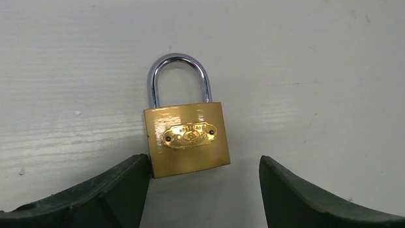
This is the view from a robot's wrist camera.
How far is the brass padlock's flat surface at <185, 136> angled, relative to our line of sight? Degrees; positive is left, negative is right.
-14
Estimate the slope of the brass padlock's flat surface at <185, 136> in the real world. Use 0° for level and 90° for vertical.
2 deg
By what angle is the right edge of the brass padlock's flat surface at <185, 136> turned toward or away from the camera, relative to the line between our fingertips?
away by 20 deg
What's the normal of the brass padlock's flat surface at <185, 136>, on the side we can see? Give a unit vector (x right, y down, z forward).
[0.30, -0.14, -0.94]
